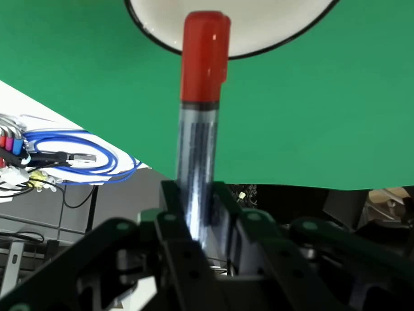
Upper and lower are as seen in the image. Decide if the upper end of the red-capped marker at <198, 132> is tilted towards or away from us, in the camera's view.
towards

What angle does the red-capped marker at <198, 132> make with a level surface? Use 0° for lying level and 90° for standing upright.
50°

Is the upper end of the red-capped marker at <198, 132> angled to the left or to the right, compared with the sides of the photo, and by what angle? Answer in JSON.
{"direction": "right", "degrees": 4}

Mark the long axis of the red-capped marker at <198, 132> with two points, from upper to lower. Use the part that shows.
<207, 11> and <190, 245>

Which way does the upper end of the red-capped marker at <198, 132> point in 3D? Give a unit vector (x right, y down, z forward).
x=0.07, y=-0.96, z=-0.28

